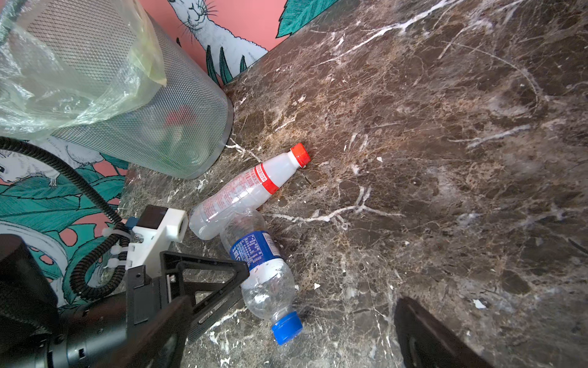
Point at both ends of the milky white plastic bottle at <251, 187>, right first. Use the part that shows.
<307, 152> and <189, 227>

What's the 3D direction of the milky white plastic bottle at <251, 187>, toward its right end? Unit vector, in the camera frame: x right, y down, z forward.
(0.86, -0.51, -0.05)

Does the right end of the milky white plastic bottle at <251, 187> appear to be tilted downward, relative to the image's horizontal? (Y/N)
N

